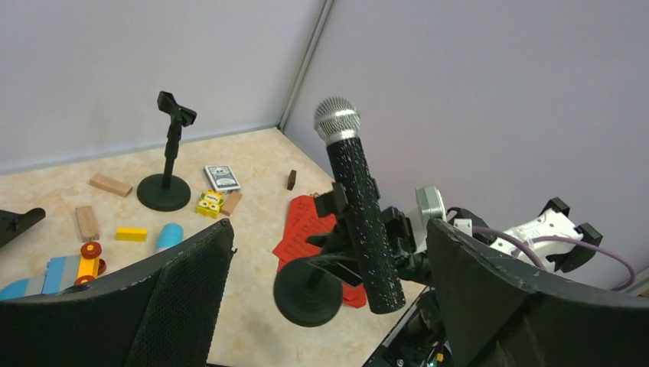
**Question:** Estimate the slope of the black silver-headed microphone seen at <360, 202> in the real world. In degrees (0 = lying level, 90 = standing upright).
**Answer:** 35 deg

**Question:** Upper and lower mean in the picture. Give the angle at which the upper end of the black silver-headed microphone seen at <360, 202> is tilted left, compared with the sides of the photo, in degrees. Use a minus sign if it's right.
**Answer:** 15

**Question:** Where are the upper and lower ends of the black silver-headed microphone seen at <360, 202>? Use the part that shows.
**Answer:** <332, 97> and <389, 312>

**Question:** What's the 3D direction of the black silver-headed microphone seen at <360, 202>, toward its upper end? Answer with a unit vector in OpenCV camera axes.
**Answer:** (-0.25, -0.97, 0.07)

